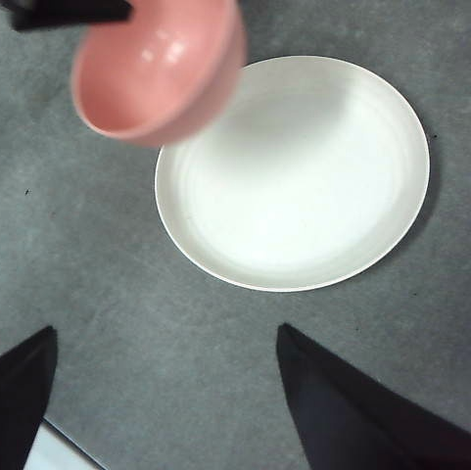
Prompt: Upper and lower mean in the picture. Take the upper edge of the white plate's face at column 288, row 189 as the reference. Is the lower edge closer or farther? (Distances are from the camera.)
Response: closer

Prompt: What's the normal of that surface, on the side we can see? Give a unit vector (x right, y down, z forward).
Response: x=-0.17, y=-0.35, z=-0.92

